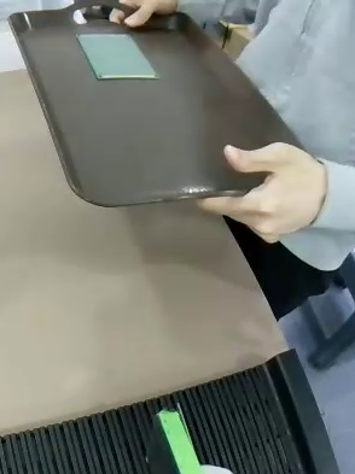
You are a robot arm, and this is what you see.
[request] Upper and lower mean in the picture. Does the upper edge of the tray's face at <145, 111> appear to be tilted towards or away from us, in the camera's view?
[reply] Away from us
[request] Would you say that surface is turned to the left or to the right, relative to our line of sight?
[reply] To the right
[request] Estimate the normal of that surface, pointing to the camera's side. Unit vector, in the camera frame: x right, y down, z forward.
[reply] (0.24, -0.59, -0.77)
